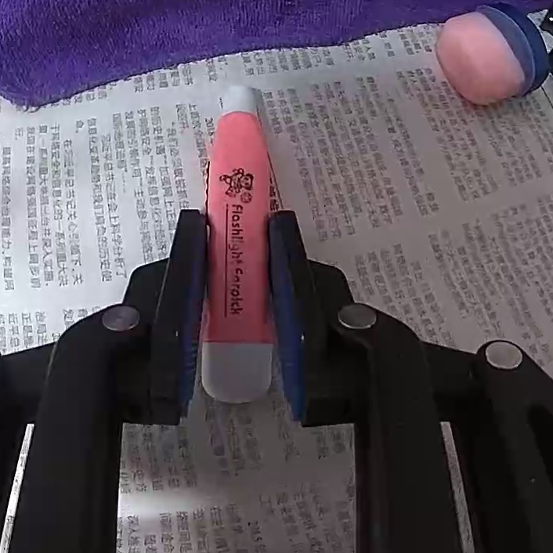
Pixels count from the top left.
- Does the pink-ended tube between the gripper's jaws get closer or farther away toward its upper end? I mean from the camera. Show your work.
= Ends: upper (238, 86); lower (237, 403)
Axis, lower to upper (right, down, forward): x=-0.02, y=-0.99, z=0.14
Result: Farther away.
